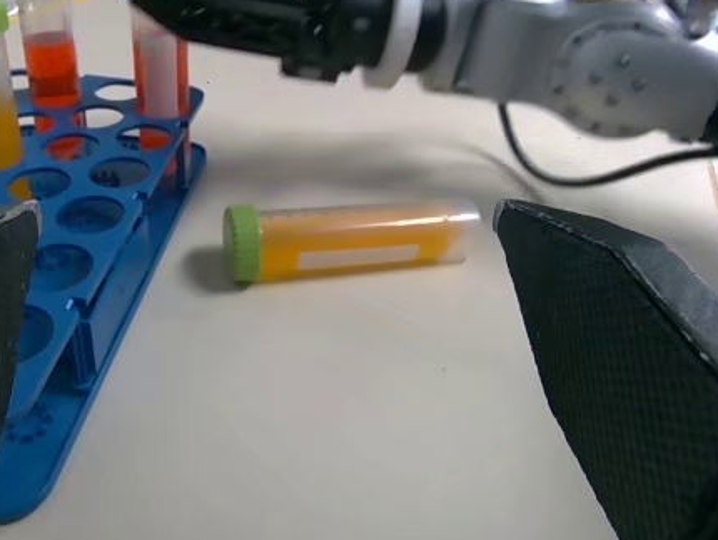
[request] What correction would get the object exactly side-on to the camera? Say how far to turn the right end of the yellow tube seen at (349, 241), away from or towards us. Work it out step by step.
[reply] Ends: right (481, 231); left (225, 250)
Axis, left to right (right, down, forward): [0.95, -0.09, 0.31]
Result: Turn it 18 deg towards us.
